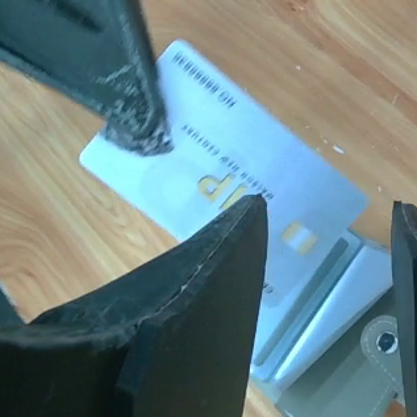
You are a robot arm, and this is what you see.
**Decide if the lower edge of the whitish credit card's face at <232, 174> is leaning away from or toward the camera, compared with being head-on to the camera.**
away

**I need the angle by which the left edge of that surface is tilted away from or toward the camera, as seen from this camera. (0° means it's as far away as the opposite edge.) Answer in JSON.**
{"direction": "away", "degrees": 5}

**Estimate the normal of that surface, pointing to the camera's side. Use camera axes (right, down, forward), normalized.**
x=-0.12, y=0.27, z=-0.96

